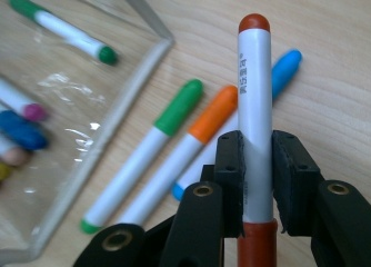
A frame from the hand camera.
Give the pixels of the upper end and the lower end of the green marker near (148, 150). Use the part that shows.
(200, 81) and (86, 232)
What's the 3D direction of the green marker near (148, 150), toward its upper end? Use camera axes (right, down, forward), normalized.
x=0.59, y=-0.81, z=-0.03
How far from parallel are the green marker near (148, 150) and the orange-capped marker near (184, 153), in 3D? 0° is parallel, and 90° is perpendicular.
3°
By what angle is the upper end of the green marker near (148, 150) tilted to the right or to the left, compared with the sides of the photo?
right by 37°
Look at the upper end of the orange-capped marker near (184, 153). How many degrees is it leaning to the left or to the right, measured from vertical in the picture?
right by 39°
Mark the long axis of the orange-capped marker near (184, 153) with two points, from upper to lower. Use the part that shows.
(236, 88) and (125, 227)
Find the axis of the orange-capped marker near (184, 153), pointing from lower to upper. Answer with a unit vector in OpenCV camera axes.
x=0.62, y=-0.78, z=-0.06
